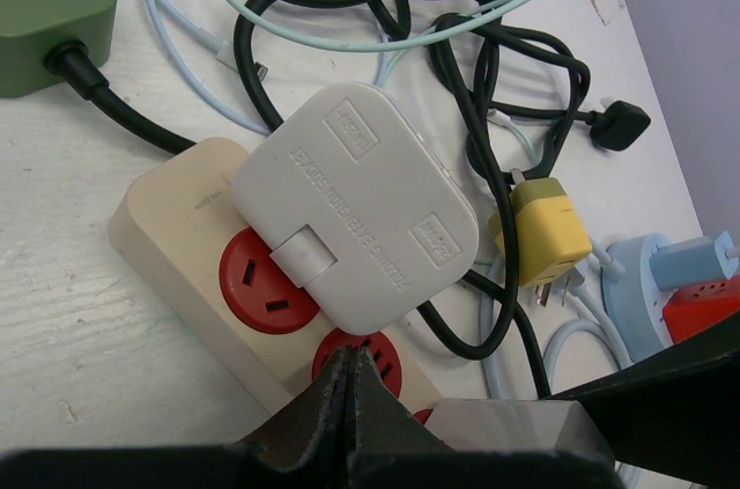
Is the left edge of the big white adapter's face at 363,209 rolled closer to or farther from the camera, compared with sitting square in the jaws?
farther from the camera
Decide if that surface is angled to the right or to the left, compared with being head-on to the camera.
to the left
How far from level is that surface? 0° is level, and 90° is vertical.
53 deg
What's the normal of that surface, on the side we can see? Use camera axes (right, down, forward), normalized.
x=-0.17, y=0.19, z=-0.97
